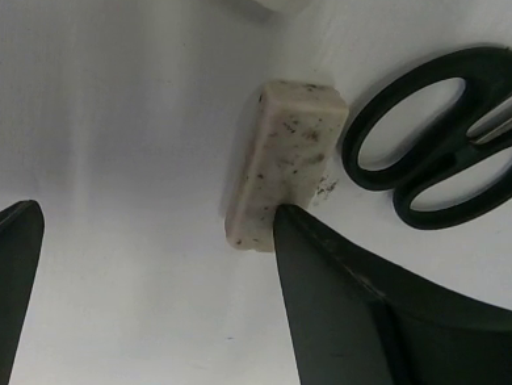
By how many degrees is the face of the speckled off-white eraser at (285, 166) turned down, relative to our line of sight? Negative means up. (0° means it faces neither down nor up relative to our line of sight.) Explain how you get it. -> Normal (right, down, forward): [0.12, 0.67, -0.73]
Result: 40
